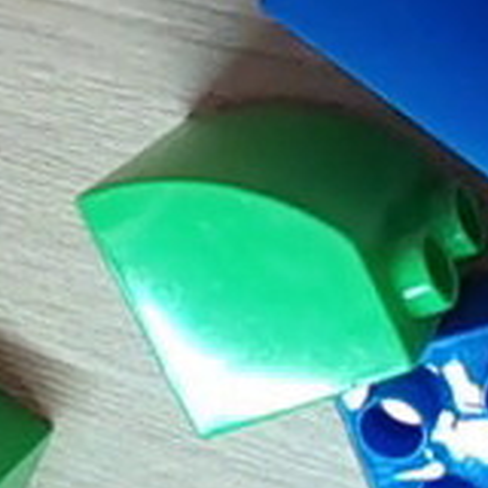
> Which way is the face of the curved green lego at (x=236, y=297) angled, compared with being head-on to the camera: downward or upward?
down
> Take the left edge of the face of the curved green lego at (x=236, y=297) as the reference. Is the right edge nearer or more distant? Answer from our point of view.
nearer
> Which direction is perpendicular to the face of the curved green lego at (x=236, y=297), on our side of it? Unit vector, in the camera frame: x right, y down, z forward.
[-0.35, 0.35, -0.87]
